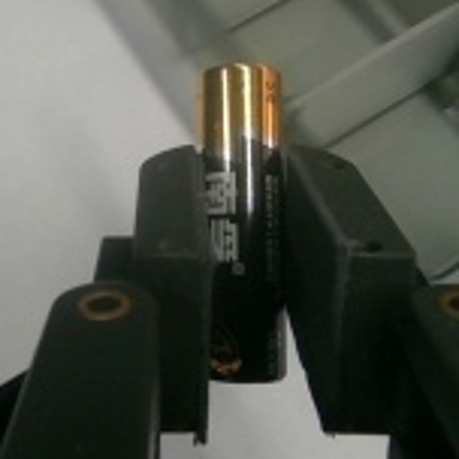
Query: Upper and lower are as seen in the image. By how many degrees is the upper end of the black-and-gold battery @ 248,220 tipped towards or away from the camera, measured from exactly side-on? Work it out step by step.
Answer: Ends: upper 241,64; lower 254,382
Axis, lower to upper (right, down, forward): [-0.04, -1.00, 0.02]
Result: 2 deg away.
